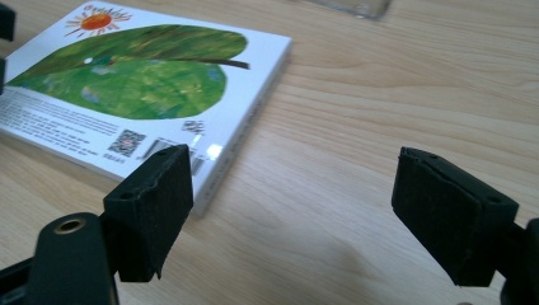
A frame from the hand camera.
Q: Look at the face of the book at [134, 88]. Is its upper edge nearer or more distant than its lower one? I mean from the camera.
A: More distant
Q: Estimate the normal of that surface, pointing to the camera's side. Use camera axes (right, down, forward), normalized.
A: (-0.05, -0.53, -0.85)
